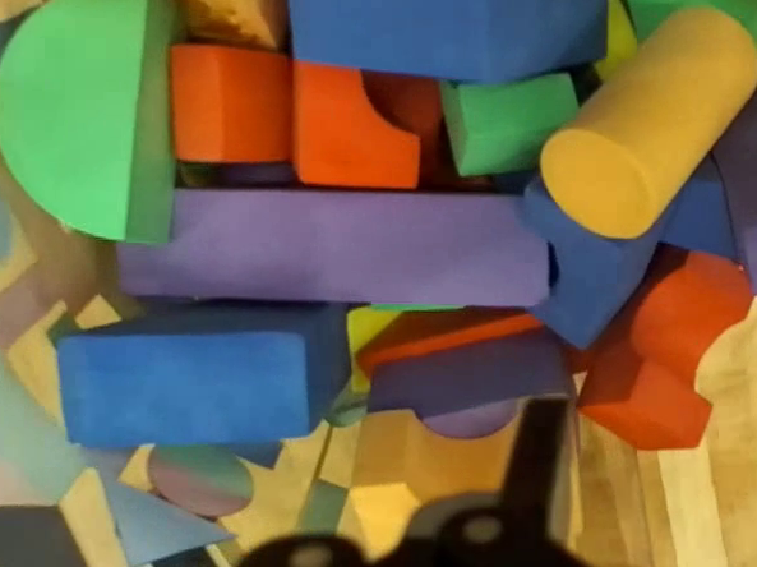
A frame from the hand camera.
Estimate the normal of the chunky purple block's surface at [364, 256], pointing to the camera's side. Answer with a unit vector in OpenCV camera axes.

(-0.34, 0.07, -0.94)

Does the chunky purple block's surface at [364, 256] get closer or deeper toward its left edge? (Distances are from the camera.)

Deeper

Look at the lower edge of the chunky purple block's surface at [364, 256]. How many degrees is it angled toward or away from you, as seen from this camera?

Away from me by 3°

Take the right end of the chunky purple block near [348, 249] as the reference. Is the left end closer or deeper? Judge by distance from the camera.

Deeper

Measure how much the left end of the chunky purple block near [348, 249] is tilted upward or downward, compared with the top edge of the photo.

Upward by 1°

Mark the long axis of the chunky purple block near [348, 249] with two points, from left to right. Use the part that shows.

[117, 243] and [548, 254]

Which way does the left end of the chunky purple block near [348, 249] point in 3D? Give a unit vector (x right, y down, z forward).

(-0.94, -0.02, 0.33)

